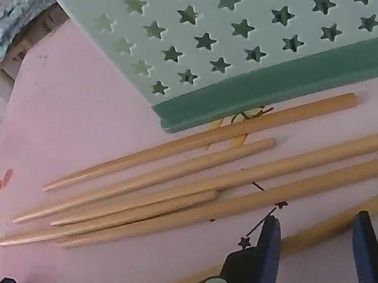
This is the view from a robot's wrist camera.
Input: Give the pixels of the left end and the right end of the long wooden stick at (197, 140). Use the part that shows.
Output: (43, 188) and (357, 99)
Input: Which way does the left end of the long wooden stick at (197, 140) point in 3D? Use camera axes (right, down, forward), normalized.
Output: (-0.84, 0.24, 0.48)
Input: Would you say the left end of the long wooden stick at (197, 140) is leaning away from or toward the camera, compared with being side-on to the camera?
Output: away from the camera
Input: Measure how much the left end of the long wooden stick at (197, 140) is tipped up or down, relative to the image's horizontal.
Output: 16° down
